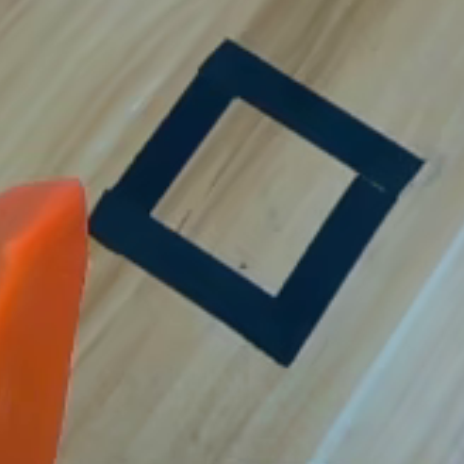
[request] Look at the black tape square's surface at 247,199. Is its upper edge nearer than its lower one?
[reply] No.
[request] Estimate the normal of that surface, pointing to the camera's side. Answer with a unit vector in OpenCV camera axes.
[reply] x=-0.12, y=-0.27, z=-0.96
